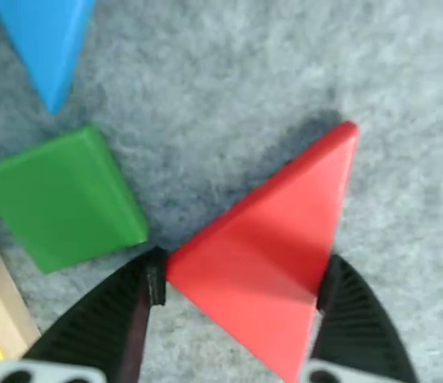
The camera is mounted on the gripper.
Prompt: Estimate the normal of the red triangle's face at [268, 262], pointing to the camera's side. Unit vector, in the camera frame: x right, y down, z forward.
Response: [0.00, 0.42, -0.91]

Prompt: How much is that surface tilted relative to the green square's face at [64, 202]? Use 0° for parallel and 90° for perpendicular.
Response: 2°

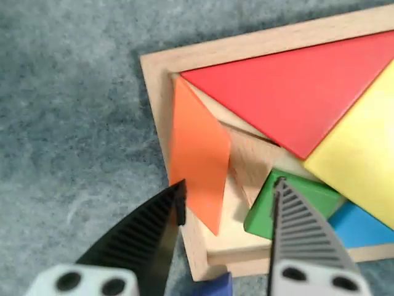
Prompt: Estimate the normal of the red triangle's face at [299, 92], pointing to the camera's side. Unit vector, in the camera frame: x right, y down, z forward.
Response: [-0.03, 0.29, -0.96]

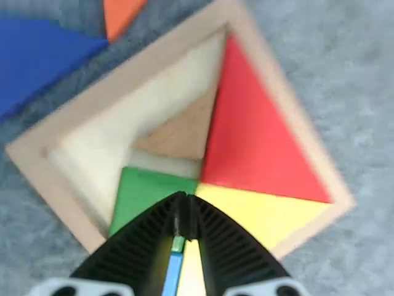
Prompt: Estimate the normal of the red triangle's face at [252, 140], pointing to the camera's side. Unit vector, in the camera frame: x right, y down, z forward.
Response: [0.12, 0.12, -0.99]

